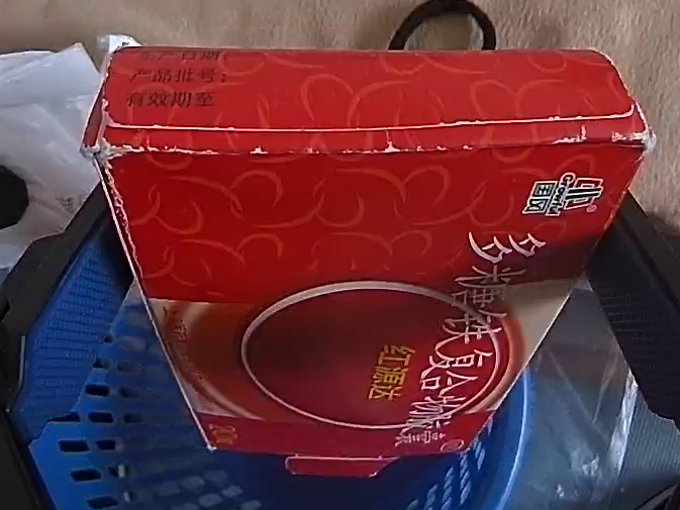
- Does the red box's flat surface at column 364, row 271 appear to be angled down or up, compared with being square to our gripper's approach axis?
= Down
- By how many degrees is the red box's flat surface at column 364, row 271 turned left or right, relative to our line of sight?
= Right by 5°
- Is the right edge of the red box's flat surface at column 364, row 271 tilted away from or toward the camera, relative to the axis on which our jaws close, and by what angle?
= Away from the camera by 3°
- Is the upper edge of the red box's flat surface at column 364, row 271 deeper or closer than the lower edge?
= Closer
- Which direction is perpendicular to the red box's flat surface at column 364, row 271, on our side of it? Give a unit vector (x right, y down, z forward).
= x=0.03, y=0.78, z=-0.63
